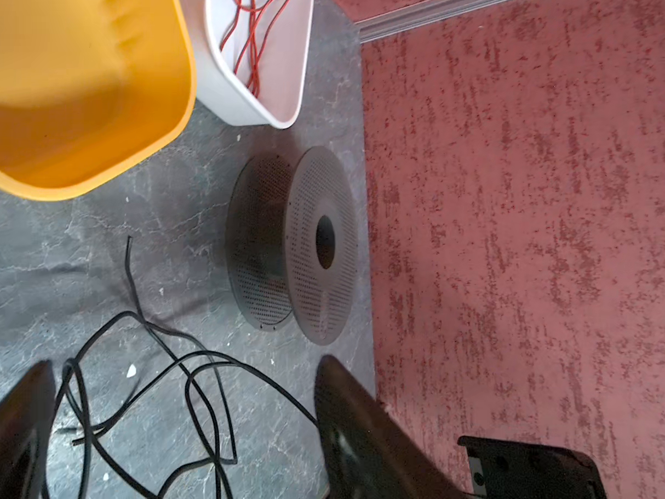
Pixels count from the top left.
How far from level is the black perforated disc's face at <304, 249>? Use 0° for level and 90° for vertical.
0°.
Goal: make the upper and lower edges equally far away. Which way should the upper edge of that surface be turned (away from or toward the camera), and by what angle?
Turn it away from the camera by 5°.
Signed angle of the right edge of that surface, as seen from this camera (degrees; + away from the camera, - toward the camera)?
66
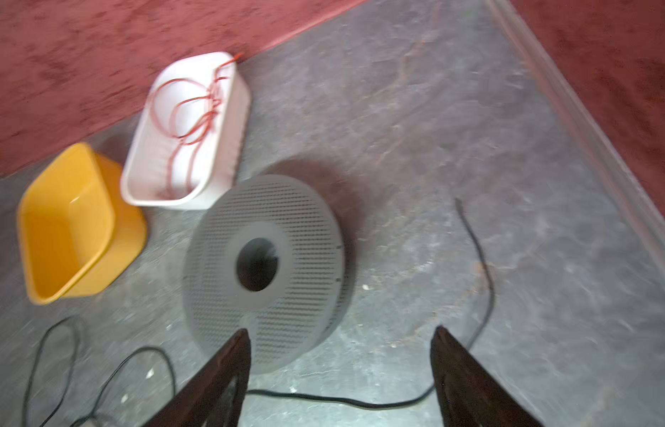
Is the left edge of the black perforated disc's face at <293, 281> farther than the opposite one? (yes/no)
Yes.
